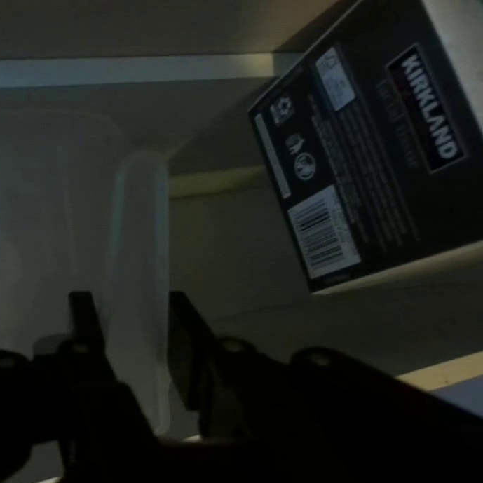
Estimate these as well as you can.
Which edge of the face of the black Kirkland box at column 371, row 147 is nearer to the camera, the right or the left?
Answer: right
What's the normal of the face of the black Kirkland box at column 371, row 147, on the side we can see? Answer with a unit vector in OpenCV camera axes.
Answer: (-0.80, 0.15, -0.58)
